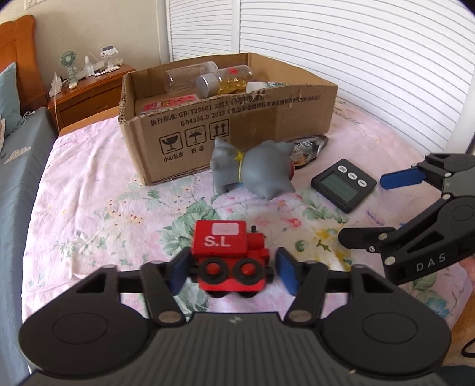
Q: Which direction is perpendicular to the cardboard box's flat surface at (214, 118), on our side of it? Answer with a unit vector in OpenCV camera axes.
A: (0.44, 0.65, -0.62)
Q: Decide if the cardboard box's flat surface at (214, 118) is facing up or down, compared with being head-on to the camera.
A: Down.
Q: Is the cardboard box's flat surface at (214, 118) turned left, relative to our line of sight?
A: Nope.
